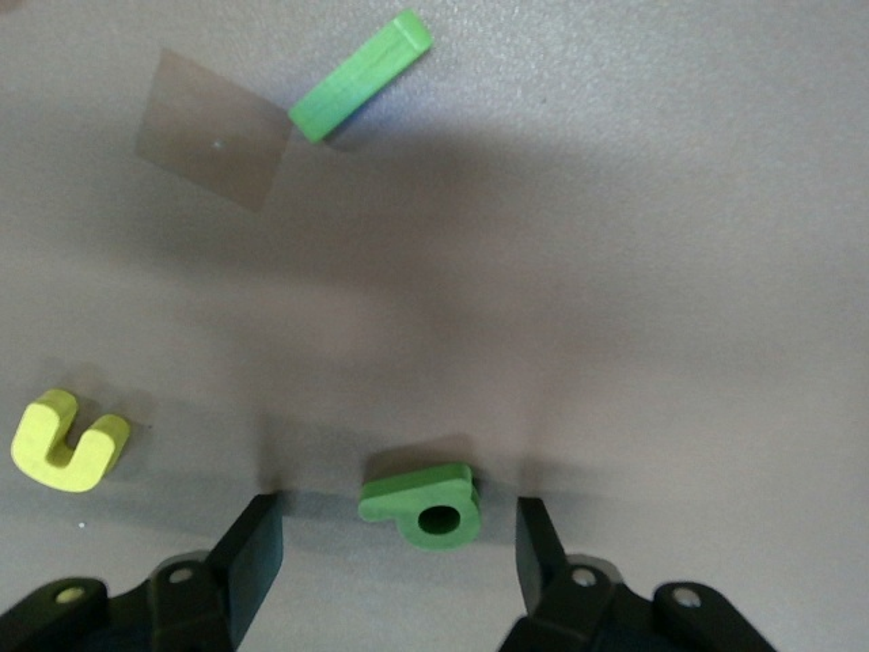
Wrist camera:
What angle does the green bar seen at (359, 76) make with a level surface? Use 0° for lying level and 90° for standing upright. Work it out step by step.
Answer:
Ends: right (422, 22); left (299, 128)
Axis, left to right (right, down, forward): x=0.80, y=-0.54, z=-0.26
Up: x=0.01, y=0.37, z=-0.93
Result: 3 degrees
